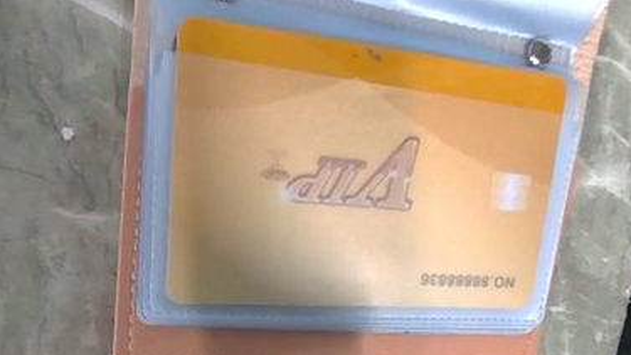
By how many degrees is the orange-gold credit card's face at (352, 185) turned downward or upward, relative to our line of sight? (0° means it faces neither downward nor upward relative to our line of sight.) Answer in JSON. {"direction": "down", "degrees": 8}
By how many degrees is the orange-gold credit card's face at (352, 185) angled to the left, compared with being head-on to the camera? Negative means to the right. -19
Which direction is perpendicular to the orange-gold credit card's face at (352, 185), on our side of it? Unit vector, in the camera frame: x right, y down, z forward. x=0.28, y=0.12, z=-0.95
